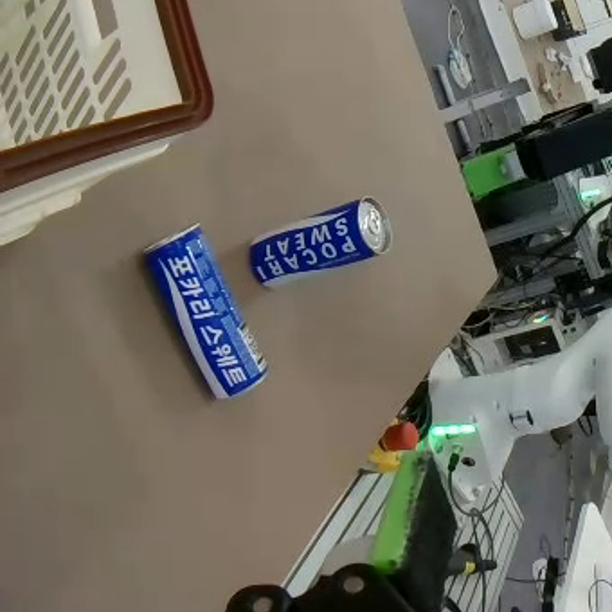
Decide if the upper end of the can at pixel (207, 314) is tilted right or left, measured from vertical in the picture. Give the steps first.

Ends: upper (171, 235); lower (246, 391)
Result: Left.

